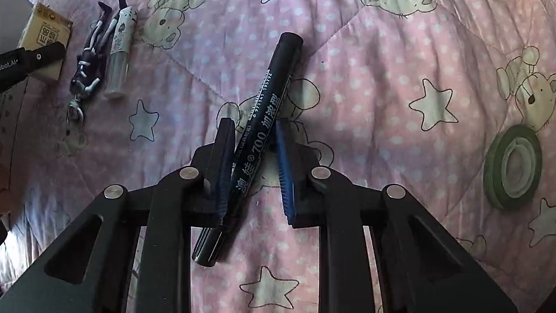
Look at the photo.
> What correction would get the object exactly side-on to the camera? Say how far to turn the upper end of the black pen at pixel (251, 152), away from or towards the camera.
turn it 3 degrees away from the camera
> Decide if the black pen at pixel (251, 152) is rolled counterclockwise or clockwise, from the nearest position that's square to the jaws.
clockwise
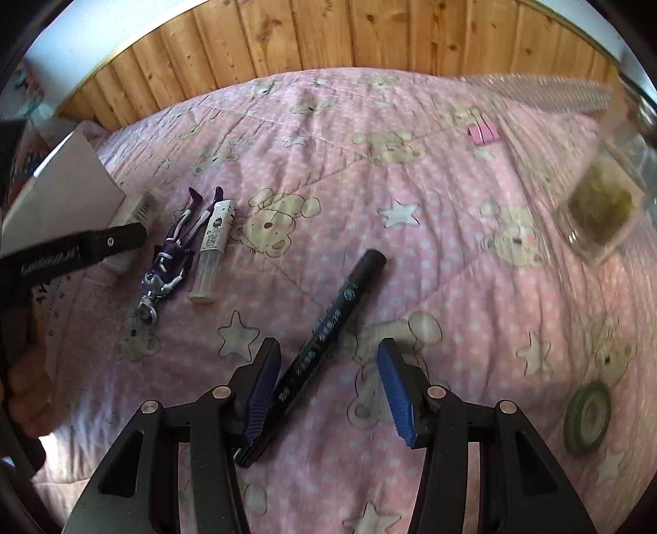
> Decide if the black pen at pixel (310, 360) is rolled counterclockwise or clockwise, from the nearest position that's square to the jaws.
clockwise
